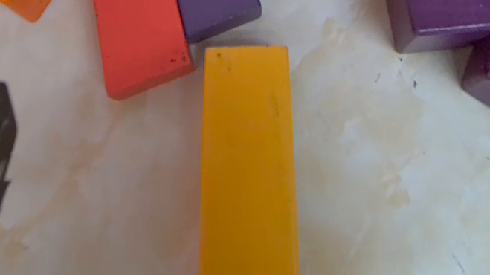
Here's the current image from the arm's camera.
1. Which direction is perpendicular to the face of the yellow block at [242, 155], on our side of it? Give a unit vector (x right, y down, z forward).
x=-0.06, y=-0.06, z=-1.00
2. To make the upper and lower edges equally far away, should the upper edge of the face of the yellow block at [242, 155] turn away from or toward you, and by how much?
turn it 2 degrees toward me
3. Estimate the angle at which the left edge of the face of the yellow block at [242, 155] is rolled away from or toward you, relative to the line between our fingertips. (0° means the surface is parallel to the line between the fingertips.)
2 degrees away from me
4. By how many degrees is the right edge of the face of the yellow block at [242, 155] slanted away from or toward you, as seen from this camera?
3 degrees toward me
